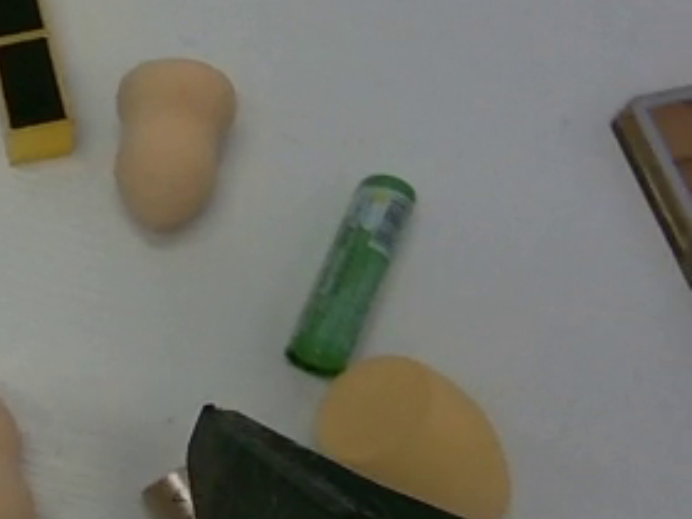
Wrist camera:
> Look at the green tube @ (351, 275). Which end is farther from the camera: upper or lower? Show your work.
Ends: lower (312, 372); upper (391, 175)
Axis, upper to lower (right, down, forward): (-0.32, 0.87, -0.39)
Result: the upper end
